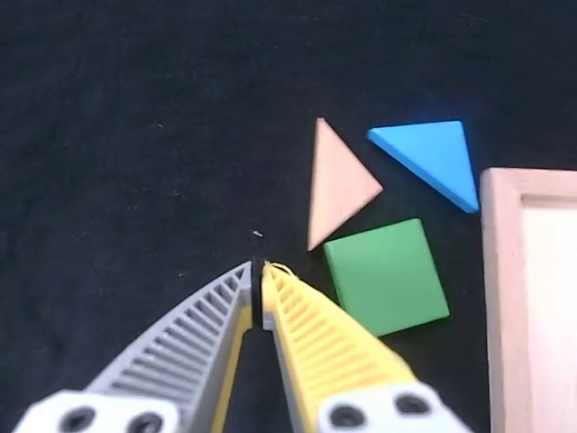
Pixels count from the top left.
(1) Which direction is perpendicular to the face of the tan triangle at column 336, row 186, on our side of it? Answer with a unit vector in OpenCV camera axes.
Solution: x=0.05, y=-0.12, z=-0.99
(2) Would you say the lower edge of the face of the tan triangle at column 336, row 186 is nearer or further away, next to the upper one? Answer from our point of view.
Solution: nearer
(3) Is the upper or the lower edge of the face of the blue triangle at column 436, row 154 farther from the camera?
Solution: the upper edge
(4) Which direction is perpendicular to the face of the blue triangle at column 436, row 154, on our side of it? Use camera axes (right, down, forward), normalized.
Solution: x=0.01, y=-0.13, z=-0.99
